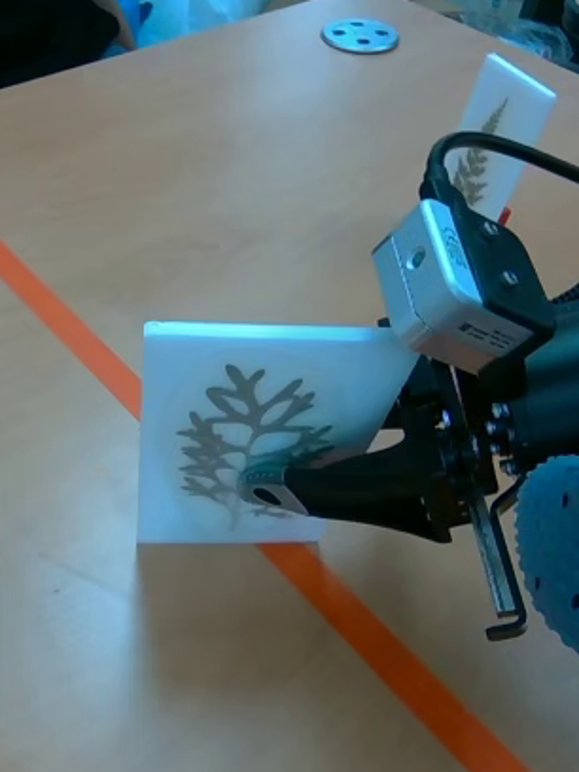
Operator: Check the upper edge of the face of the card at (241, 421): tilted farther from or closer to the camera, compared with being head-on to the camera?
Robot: Closer
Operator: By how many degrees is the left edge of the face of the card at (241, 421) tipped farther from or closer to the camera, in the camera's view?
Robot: Closer by 6 deg
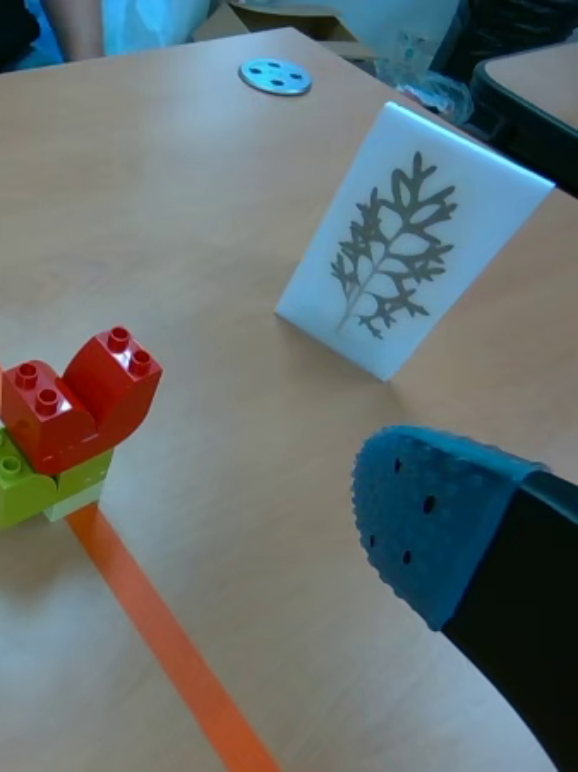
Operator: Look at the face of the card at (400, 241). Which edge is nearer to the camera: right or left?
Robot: Right
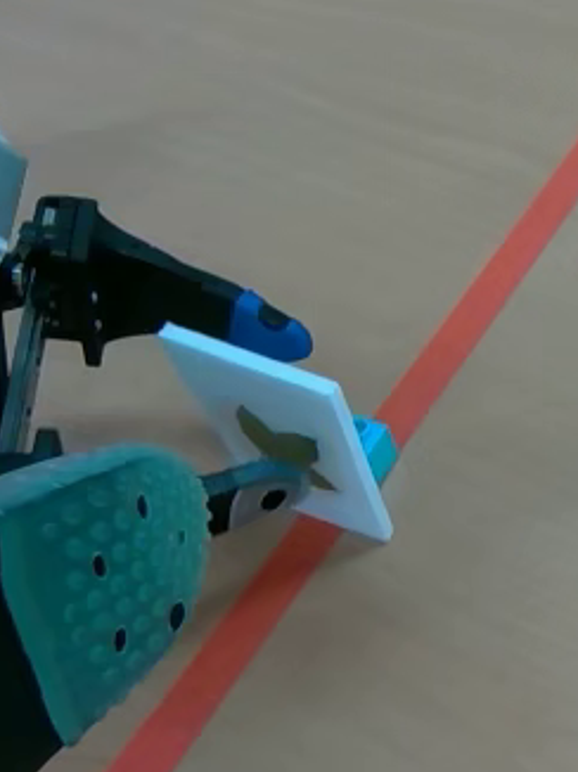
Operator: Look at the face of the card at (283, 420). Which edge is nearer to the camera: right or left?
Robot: Right
